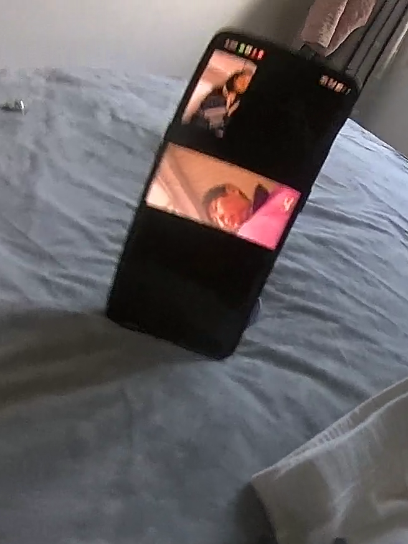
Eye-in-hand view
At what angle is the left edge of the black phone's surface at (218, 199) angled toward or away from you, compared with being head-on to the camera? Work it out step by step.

Normal (right, down, forward): x=-0.07, y=0.24, z=-0.97
Result: away from me by 3°

